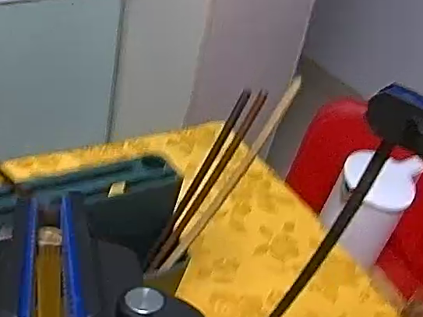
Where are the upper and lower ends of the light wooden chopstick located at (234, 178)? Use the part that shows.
(301, 78) and (161, 272)
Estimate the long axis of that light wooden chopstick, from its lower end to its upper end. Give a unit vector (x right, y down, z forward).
x=0.57, y=-0.80, z=-0.20
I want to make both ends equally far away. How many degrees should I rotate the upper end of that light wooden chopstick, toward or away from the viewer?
turn it away from the viewer by 12 degrees
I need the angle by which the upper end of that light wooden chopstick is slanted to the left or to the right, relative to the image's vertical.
to the right by 36 degrees
